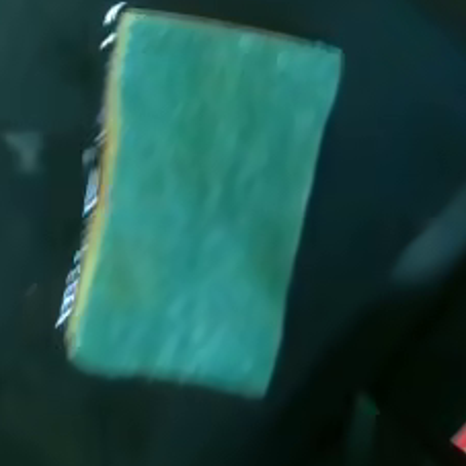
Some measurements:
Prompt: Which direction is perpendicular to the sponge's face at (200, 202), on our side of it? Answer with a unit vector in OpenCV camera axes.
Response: (0.12, 0.25, -0.96)

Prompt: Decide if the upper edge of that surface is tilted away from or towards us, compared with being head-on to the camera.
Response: Towards.

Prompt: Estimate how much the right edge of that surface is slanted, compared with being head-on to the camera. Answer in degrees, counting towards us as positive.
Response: -4

